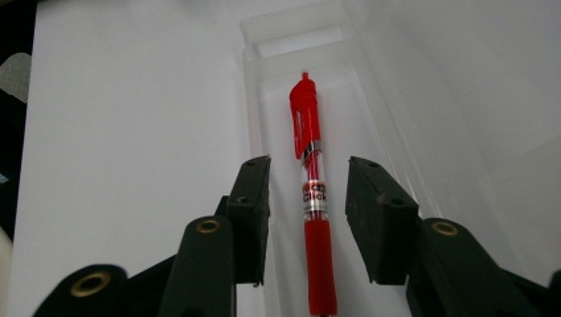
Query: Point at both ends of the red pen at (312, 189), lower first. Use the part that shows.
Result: (325, 316) and (300, 73)
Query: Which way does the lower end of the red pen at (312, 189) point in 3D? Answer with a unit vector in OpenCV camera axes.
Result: (0.04, 0.88, -0.48)
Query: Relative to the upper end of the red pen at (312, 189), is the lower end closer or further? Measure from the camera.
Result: Closer.
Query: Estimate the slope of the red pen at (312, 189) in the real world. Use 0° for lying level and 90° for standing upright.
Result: 0°.
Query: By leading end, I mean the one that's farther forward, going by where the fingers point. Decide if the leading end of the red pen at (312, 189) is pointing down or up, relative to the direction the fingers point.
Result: Up.
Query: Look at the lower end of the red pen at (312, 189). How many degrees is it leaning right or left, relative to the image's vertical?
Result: Right by 6°.
